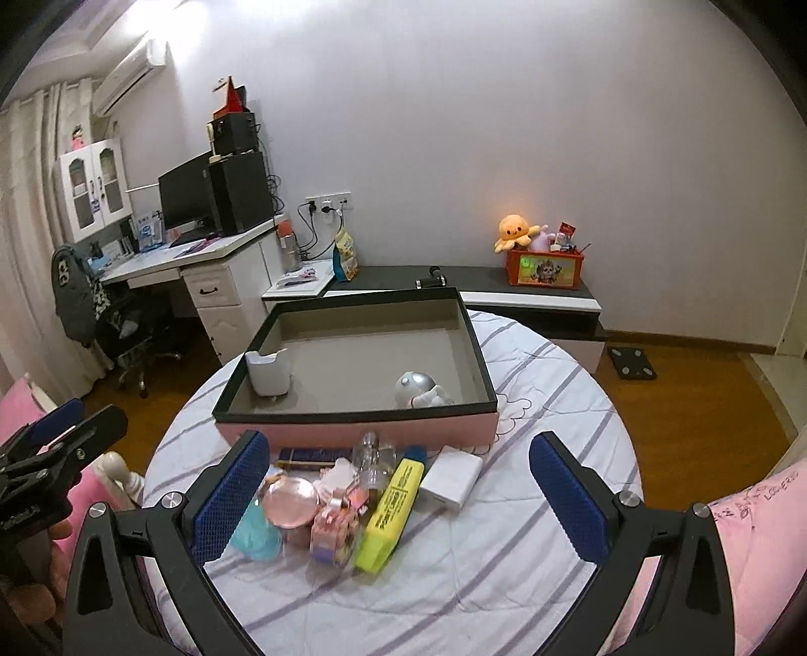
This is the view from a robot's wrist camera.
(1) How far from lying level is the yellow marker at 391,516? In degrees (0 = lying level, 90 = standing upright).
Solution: 4 deg
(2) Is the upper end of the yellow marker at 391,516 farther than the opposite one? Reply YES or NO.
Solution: YES
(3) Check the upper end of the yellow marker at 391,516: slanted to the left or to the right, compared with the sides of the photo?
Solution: Right
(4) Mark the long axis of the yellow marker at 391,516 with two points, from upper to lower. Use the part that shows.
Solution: 415,459 and 365,571
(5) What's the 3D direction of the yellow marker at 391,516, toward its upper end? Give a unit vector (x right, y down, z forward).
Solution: (0.35, -0.59, 0.73)
